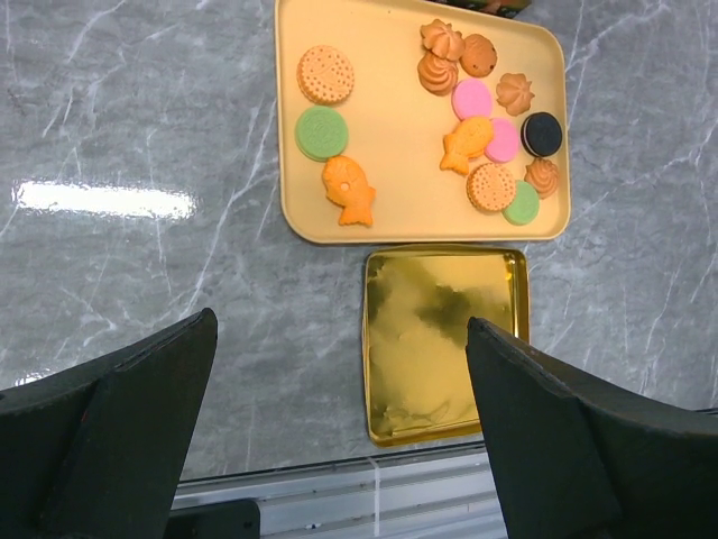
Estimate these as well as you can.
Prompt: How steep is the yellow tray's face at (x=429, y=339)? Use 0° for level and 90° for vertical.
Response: 0°

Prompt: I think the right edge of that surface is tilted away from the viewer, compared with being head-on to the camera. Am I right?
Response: Yes

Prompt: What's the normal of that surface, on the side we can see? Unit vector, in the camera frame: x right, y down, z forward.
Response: [0.37, -0.01, -0.93]

